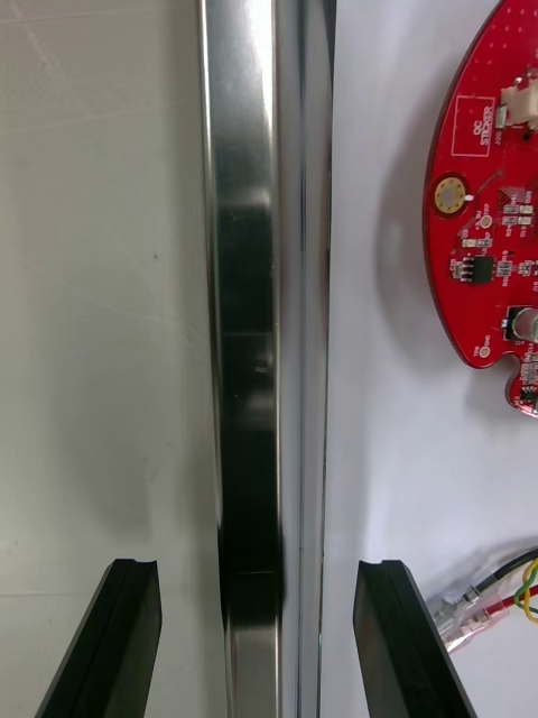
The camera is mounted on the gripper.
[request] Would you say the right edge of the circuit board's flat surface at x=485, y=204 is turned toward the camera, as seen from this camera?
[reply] no
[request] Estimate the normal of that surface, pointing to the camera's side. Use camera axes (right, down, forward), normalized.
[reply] [0.19, 0.26, -0.95]
